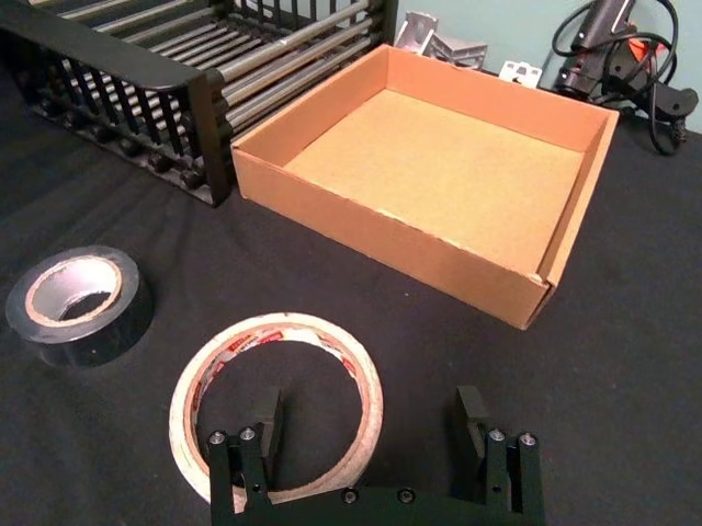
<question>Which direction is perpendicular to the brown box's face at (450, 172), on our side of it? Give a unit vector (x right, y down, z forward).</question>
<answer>[0.03, -0.67, -0.74]</answer>
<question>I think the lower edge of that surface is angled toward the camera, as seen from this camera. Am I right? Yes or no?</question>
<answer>yes</answer>
